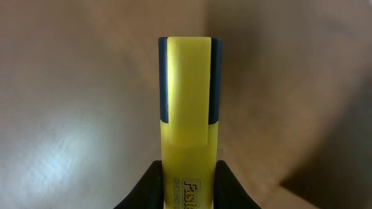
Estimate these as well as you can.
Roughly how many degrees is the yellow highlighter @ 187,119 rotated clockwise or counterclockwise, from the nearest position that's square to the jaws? Counterclockwise by 3°.
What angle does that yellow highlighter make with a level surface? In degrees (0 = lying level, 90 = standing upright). 12°.
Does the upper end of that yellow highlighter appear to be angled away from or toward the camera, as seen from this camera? Toward the camera.
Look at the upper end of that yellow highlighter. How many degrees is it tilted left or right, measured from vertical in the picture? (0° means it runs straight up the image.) Left by 2°.
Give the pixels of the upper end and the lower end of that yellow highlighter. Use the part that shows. 184,36 and 191,208
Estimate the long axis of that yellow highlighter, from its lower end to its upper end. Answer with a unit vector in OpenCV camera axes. x=-0.04, y=-0.97, z=-0.24
